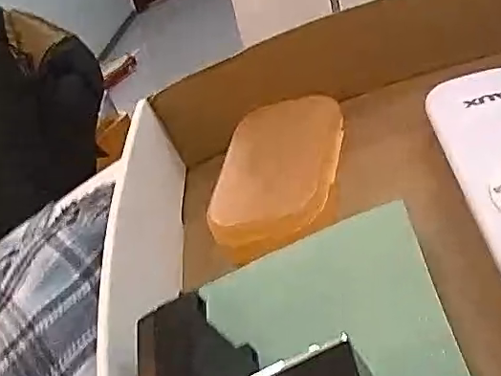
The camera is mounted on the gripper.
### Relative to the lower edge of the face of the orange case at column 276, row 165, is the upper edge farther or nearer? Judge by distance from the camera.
Farther.

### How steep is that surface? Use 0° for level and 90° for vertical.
9 degrees.

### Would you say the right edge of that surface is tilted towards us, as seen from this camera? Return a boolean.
True

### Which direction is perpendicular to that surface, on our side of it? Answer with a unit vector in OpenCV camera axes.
[-0.33, -0.69, -0.64]

